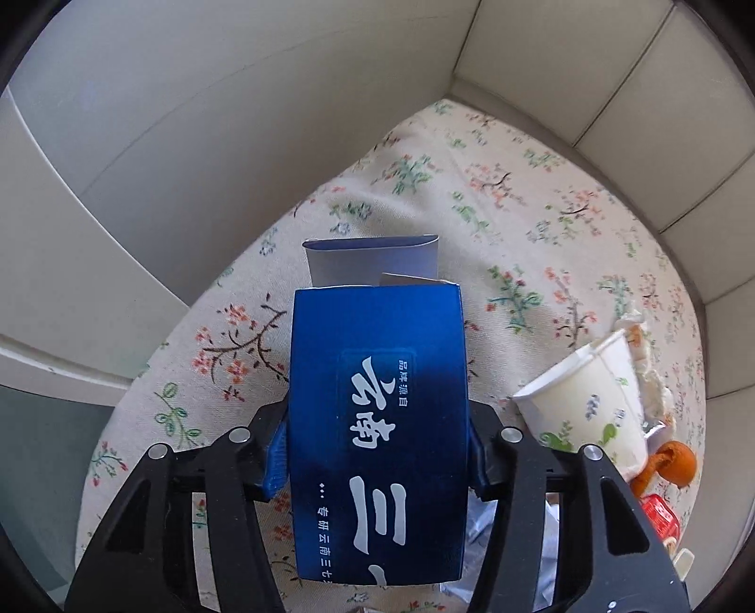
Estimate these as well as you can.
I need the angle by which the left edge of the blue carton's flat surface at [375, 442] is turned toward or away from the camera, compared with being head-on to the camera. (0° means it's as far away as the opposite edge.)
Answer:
4° away from the camera
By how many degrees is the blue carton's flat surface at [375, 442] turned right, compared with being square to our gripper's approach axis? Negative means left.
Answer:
-6
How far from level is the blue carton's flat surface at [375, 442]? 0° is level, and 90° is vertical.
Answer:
10°
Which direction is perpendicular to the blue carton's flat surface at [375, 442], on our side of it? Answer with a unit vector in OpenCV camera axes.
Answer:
(-0.07, -0.32, -0.95)
